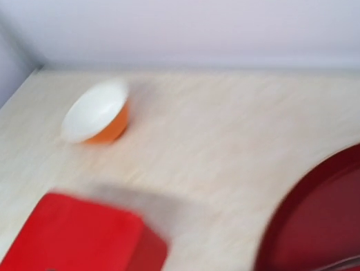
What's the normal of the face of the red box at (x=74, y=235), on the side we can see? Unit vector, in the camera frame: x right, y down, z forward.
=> (-0.41, -0.61, -0.68)
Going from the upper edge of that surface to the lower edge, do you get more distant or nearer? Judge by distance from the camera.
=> Nearer.
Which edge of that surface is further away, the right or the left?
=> Left.
